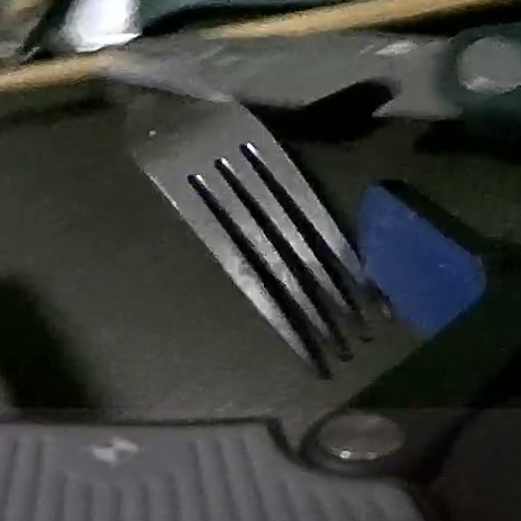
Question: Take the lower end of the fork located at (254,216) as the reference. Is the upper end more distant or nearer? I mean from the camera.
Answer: More distant.

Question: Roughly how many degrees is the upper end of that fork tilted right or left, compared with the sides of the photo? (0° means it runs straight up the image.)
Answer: 38° left.

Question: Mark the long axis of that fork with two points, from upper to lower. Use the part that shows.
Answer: (149,82) and (359,349)

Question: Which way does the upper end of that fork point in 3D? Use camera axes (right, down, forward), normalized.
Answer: (-0.58, -0.76, 0.29)

